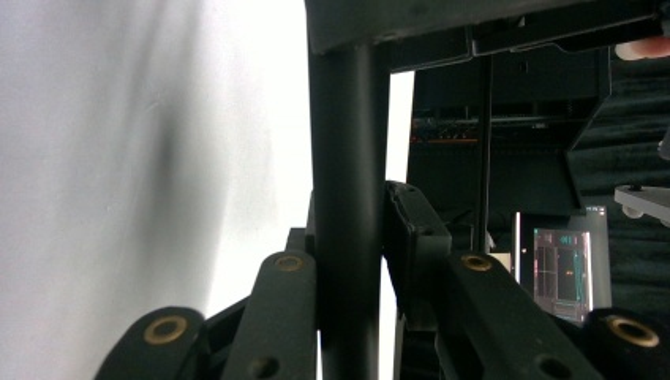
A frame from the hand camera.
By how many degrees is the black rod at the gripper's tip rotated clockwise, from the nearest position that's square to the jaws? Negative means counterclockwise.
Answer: -1
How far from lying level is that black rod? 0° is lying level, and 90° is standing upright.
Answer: 4 degrees
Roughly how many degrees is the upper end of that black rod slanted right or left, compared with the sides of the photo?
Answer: 0 degrees
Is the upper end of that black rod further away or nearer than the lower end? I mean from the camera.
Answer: nearer
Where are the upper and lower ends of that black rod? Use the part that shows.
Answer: (347, 46) and (350, 379)
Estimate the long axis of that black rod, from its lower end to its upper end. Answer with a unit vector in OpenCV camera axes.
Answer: [-0.02, -0.97, -0.25]
